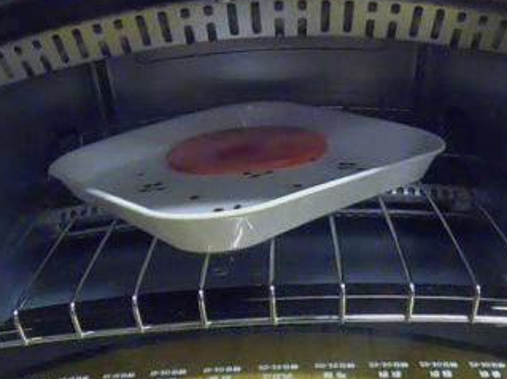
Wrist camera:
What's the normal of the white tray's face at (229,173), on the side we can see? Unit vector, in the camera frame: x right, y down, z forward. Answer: x=-0.06, y=-0.89, z=-0.45
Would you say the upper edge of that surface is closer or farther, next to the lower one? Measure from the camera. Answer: farther
